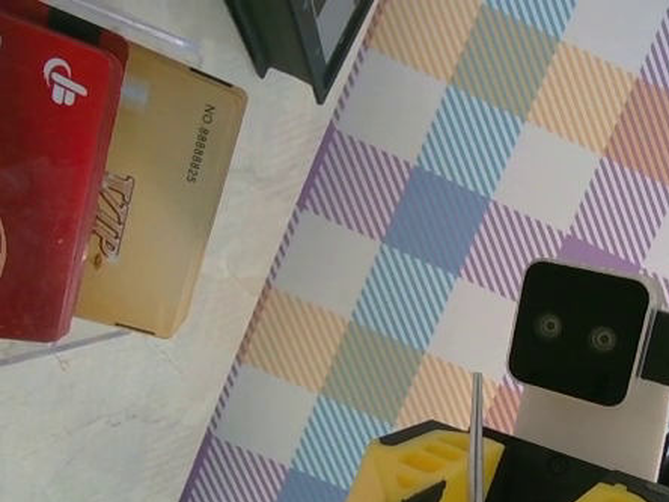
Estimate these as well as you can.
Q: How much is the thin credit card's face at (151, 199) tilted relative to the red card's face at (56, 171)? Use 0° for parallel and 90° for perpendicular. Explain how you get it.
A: Normal (right, down, forward): (0.08, 0.28, -0.96)
Other normal: (0.36, 0.36, -0.86)
Result: 17°.
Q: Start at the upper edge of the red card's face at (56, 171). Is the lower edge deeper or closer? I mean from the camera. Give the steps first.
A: Normal (right, down, forward): (0.36, 0.36, -0.86)
Result: Deeper.
